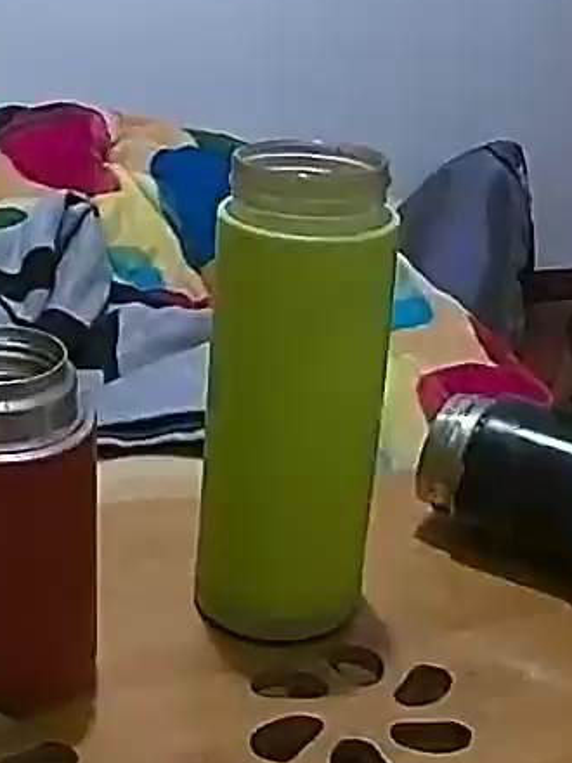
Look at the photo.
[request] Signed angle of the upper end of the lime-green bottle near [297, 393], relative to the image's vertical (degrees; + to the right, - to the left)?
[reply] 3
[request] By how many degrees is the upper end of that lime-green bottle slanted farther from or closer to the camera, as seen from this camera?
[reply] 27° closer to the camera
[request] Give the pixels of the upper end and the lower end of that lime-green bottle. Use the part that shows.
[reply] [306, 143] and [282, 640]
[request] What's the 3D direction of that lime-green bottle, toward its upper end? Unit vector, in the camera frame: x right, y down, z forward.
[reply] [0.03, -0.91, -0.41]
